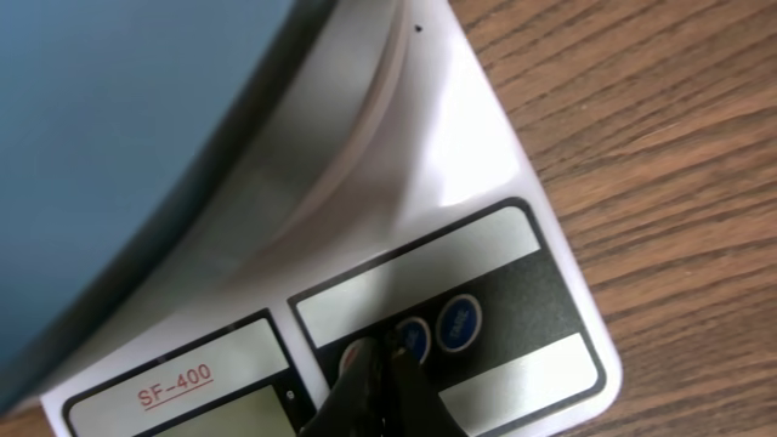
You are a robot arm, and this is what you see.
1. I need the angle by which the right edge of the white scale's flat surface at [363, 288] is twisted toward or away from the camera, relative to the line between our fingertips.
4° toward the camera
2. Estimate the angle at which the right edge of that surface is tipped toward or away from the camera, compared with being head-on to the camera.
8° toward the camera
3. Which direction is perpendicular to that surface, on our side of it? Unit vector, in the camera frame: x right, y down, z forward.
[-0.08, 0.00, -1.00]
